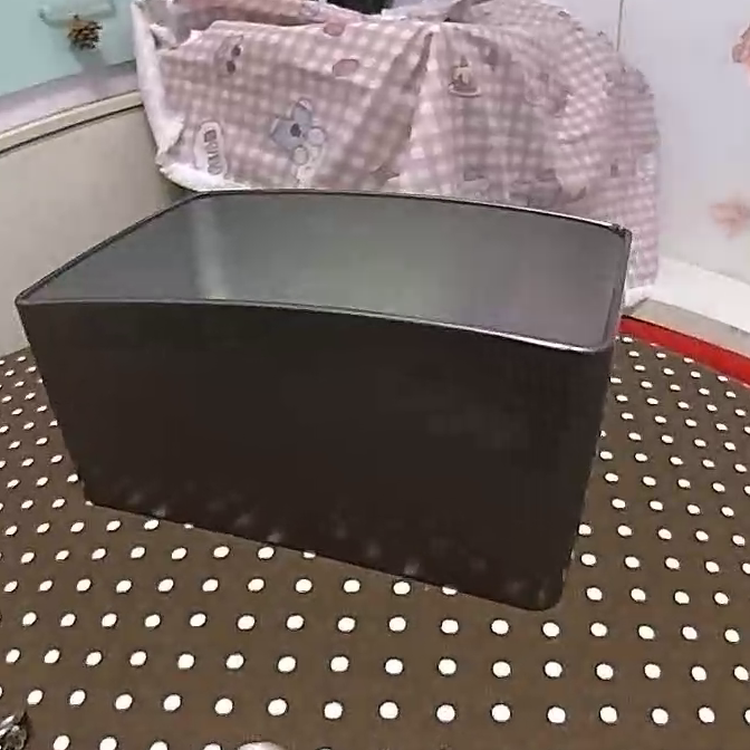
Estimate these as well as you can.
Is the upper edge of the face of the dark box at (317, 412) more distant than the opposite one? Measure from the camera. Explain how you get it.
Normal (right, down, forward): (-0.34, 0.47, -0.82)
Result: No.
